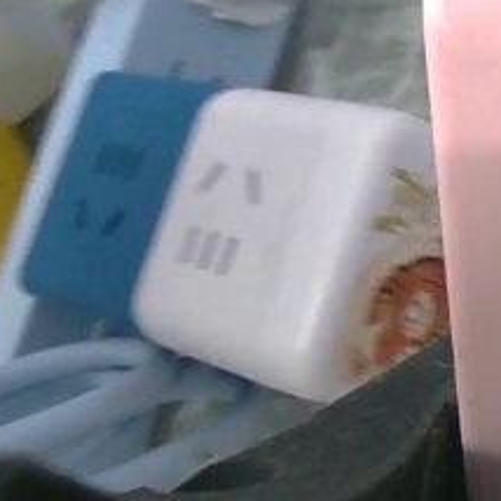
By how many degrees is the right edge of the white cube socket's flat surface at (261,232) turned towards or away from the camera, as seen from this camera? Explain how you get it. Normal (right, down, forward): (-0.73, -0.23, -0.64)
Result: towards by 49°
